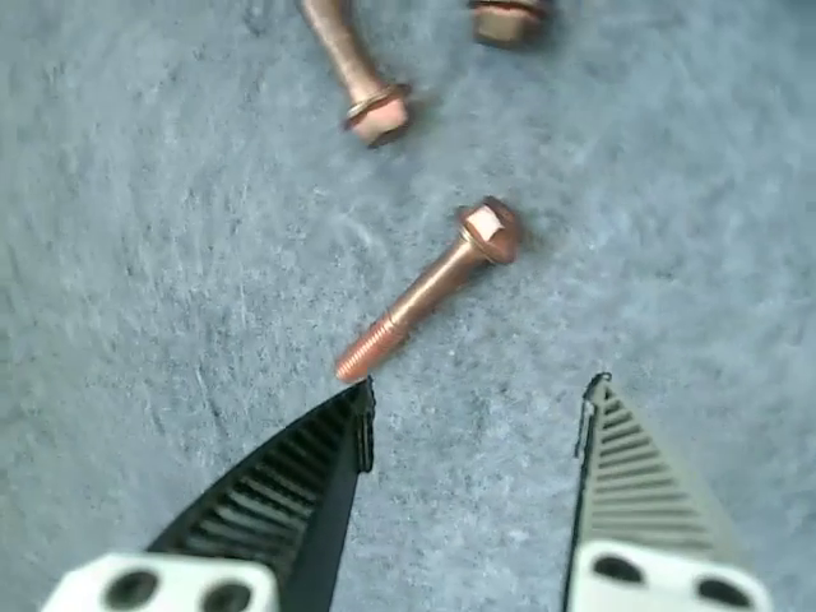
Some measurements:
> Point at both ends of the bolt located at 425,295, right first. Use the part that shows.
512,209 and 340,380
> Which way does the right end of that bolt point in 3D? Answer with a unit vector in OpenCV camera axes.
x=0.61, y=-0.62, z=-0.50
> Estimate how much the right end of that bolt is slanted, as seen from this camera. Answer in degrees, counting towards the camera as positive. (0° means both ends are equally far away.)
29
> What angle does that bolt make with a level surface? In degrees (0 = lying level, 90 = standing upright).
4°
